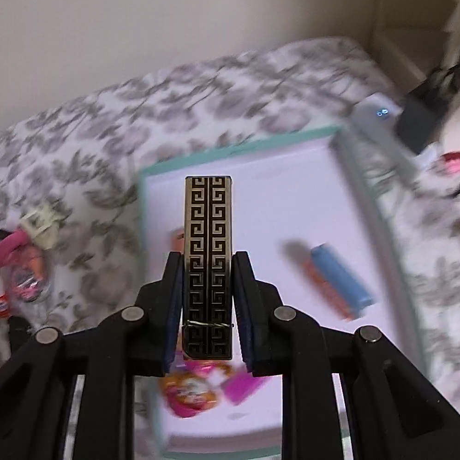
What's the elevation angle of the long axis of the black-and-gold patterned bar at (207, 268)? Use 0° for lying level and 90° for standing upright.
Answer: 13°
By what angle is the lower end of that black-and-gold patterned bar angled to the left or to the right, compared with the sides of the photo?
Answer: 2° to the left
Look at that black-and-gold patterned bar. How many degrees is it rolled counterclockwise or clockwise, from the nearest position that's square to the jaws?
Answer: 2° clockwise
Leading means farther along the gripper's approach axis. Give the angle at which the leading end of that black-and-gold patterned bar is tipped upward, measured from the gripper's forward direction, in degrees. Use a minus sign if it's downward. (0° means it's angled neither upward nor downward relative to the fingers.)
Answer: 56
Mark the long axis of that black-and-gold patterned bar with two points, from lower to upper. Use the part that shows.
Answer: (204, 360) and (209, 175)
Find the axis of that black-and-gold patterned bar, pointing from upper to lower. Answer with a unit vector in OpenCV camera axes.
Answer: (-0.01, 0.98, -0.18)
